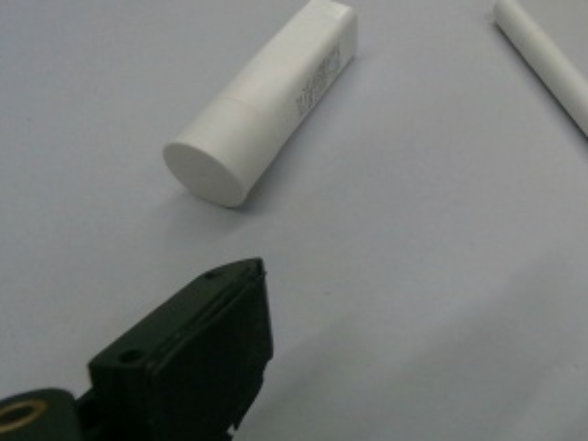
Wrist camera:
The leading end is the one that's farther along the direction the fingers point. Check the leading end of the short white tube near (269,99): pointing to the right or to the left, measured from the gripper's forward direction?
Right
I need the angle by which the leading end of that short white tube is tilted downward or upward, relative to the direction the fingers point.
38° up
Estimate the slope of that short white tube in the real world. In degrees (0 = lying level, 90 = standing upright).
1°
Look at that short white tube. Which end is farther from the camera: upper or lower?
Upper
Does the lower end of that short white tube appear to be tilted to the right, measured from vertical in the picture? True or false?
False
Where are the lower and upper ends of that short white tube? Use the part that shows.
(192,192) and (348,6)
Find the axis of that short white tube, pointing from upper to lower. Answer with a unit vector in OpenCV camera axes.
(-0.46, 0.75, -0.48)
